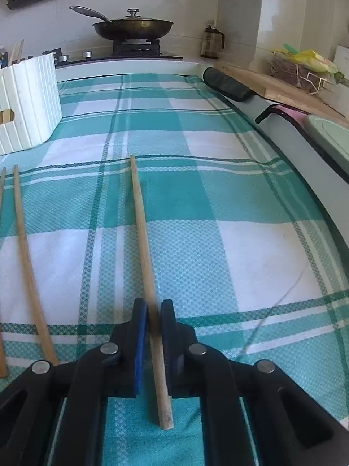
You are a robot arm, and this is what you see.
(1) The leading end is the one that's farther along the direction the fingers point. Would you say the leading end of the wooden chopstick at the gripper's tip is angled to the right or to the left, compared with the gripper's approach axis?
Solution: to the left
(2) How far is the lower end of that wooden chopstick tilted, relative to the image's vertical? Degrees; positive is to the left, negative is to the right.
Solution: -7
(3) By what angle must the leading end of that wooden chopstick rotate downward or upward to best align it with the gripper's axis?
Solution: turn it 37 degrees downward
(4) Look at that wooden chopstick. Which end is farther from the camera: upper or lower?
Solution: the upper end
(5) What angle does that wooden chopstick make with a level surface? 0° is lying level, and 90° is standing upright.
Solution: 3 degrees
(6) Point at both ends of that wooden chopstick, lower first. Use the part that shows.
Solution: column 168, row 429 and column 133, row 155
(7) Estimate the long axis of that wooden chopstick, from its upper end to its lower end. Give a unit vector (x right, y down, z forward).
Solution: [0.18, 0.74, -0.65]
